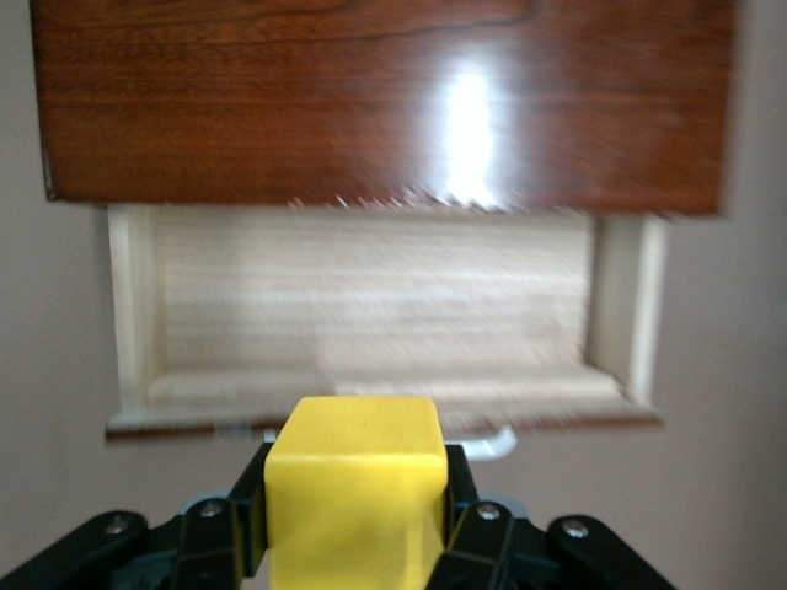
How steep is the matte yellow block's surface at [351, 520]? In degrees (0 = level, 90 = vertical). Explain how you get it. Normal (right, down, forward): (0.07, 0.15, -0.99)
Up: (0.10, 0.11, -0.99)
Result: 2 degrees
